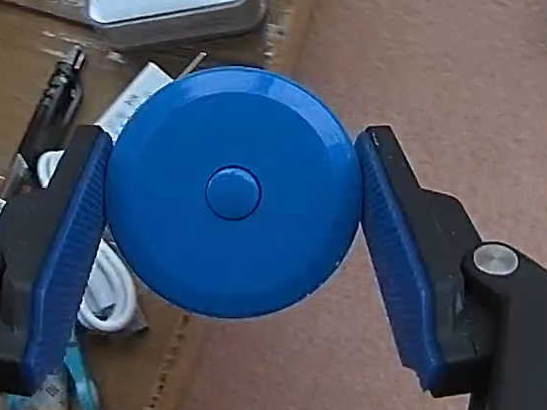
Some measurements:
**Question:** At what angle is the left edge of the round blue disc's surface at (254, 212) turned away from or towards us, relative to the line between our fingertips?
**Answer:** 1° away

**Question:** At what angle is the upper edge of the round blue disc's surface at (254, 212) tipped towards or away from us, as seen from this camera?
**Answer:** 4° towards

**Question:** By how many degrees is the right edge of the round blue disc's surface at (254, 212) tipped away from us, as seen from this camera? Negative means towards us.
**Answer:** 1

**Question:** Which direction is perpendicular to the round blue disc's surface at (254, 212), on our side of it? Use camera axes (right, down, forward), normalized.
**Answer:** (0.05, 0.05, -1.00)

